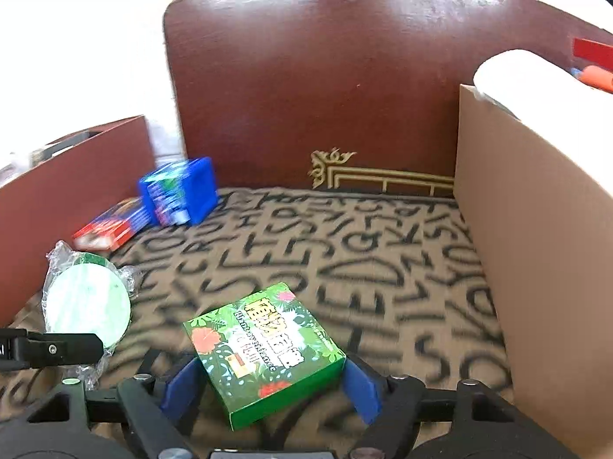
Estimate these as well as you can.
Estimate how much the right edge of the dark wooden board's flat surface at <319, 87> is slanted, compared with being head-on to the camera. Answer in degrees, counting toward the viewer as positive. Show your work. Normal (right, down, forward): (-0.21, 0.47, -0.86)
Result: 9
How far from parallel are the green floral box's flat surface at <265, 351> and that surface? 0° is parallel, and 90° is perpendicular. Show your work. Normal (right, down, forward): (0.03, -0.82, -0.57)
Other normal: (-0.21, 0.47, -0.86)
Result: 84°
